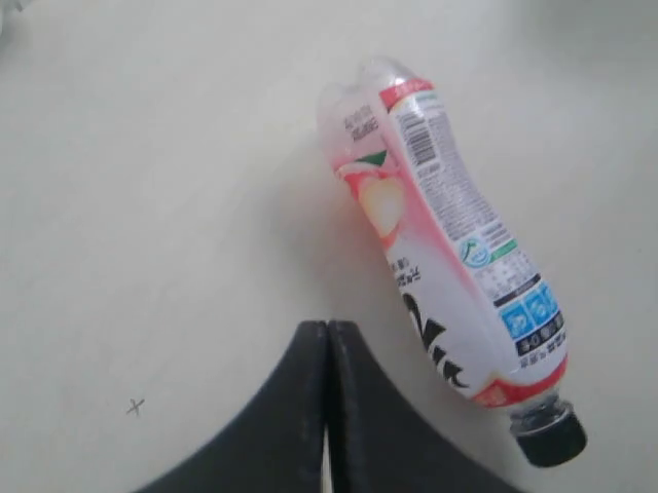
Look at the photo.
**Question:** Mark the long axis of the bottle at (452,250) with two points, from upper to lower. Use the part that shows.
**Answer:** (357,67) and (563,462)

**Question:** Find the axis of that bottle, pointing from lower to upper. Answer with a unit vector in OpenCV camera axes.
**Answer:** [-0.44, -0.90, 0.08]

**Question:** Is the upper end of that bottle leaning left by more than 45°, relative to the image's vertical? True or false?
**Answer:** false

